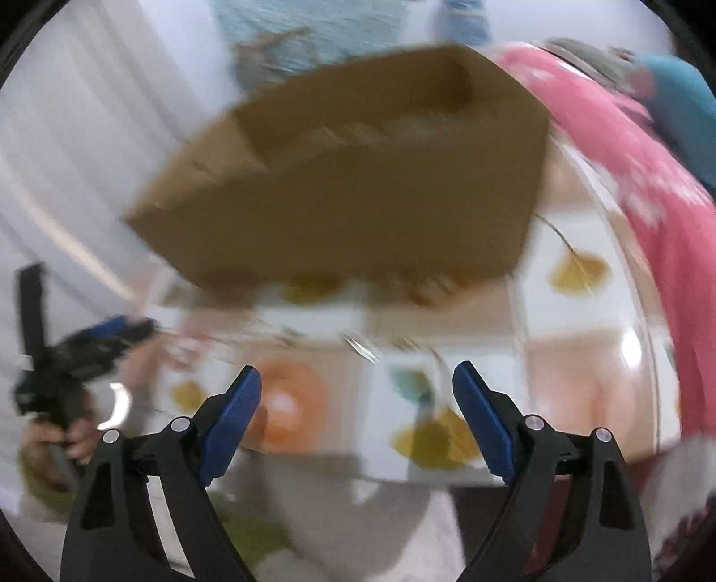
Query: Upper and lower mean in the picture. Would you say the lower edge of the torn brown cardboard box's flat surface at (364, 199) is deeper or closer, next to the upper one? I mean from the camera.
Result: Deeper
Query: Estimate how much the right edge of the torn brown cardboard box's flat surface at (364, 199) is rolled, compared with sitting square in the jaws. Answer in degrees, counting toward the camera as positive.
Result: 8
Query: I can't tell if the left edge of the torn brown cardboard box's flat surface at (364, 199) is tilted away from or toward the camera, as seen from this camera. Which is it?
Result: Away
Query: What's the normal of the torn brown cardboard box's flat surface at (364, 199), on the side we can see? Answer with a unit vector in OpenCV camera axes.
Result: (-0.13, 0.87, -0.48)
